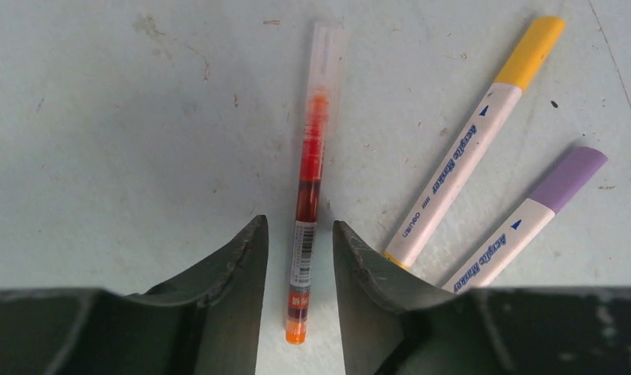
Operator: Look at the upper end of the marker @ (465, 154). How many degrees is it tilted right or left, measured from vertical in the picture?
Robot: 33° right.
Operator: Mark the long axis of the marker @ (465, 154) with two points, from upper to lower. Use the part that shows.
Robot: (554, 16) and (395, 263)
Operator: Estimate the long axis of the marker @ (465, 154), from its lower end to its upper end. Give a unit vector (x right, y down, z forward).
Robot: [0.51, -0.86, -0.10]
